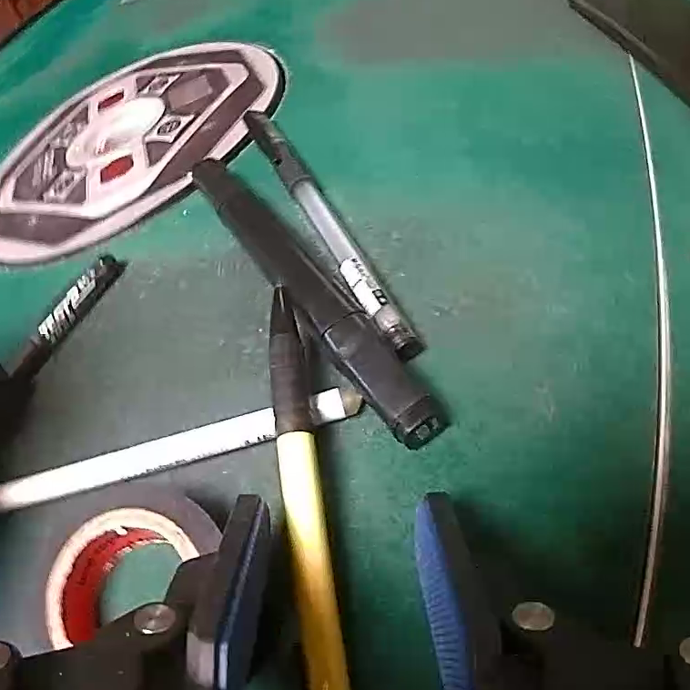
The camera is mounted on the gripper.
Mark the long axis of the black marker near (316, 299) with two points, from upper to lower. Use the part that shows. (200, 161) and (432, 439)
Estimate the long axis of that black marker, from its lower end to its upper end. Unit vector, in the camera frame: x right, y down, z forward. x=-0.51, y=-0.63, z=0.58
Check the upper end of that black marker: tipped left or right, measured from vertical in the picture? Left
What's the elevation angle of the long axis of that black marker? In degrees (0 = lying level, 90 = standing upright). 0°
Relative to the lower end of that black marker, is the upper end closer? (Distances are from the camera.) No
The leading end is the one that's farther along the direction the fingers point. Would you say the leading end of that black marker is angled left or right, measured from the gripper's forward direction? Left
